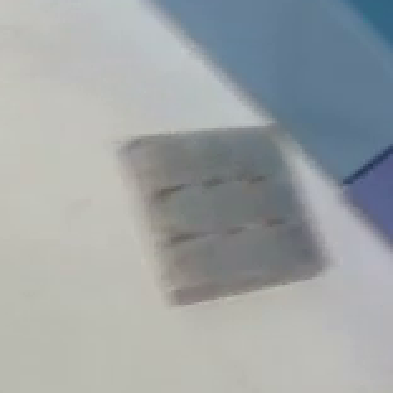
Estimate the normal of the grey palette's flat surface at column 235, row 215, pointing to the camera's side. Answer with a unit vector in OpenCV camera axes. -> [0.42, -0.41, -0.81]
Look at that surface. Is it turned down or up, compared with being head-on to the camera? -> up
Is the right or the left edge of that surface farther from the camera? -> the right edge
